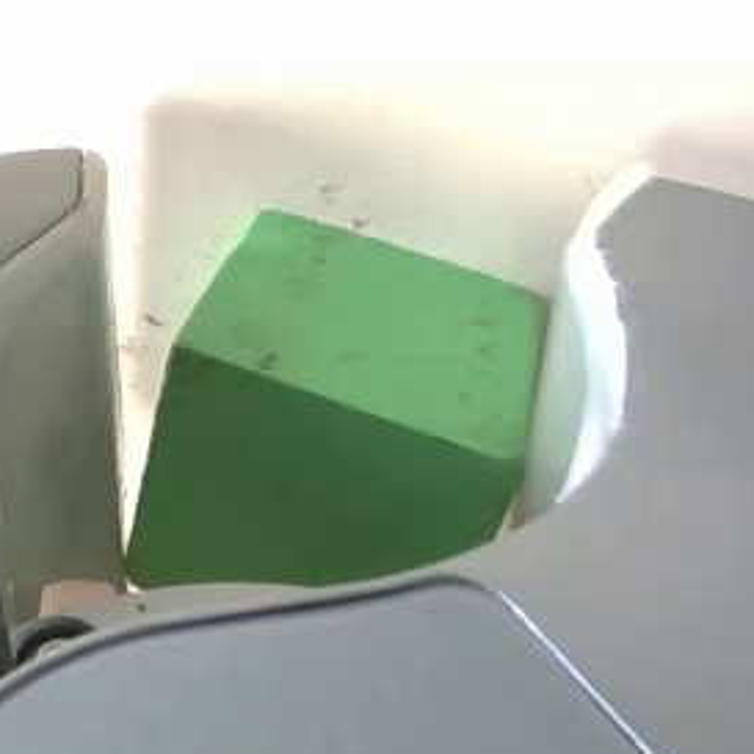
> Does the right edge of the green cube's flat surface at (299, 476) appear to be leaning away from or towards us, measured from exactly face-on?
towards
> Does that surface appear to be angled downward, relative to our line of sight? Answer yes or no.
yes
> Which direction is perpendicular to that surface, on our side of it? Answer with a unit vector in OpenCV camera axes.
(-0.16, 0.47, -0.87)
